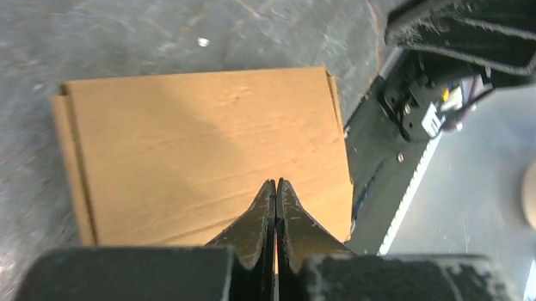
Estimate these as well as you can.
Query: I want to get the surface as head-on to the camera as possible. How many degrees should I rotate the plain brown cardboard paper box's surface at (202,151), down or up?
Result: Turn it down by 6 degrees
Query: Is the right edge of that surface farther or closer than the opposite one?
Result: Farther
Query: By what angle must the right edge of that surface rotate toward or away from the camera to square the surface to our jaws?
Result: Turn it toward the camera by 32 degrees
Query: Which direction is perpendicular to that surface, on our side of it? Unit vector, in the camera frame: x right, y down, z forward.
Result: (0.49, -0.10, -0.86)
